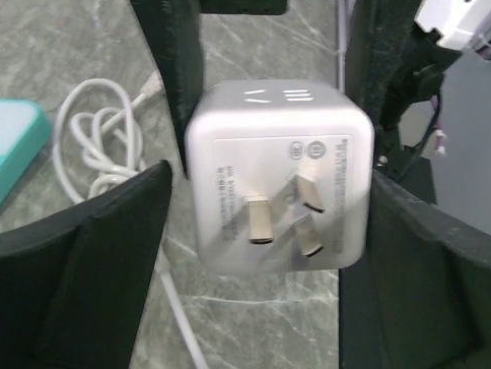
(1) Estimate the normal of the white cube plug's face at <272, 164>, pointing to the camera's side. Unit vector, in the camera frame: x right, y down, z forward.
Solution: [-0.01, 0.40, -0.92]
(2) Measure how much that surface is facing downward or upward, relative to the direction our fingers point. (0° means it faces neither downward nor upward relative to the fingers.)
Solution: up by 35°
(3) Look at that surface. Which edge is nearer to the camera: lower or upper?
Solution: upper
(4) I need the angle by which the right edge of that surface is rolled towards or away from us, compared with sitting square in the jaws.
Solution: away by 5°
